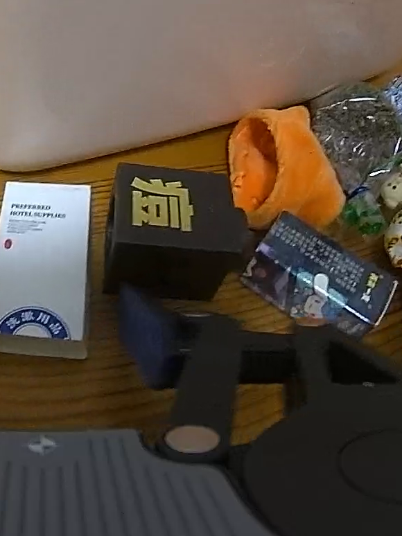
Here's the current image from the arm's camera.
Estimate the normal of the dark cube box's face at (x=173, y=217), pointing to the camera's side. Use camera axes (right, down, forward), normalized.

(0.28, -0.51, -0.82)

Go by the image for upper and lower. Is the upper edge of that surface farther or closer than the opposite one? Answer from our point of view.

Farther.

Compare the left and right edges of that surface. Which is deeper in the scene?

The right edge.

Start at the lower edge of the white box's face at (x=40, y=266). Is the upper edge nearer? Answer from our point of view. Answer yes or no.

No.

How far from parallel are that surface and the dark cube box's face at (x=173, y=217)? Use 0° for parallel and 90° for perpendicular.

2°.

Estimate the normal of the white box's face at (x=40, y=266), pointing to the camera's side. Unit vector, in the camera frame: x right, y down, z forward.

(0.24, -0.49, -0.84)

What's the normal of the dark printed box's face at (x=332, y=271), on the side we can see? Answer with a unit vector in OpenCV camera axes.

(0.25, -0.48, -0.84)

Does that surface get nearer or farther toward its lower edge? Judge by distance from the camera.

Nearer.

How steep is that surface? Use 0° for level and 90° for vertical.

2°.

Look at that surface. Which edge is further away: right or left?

The right edge.

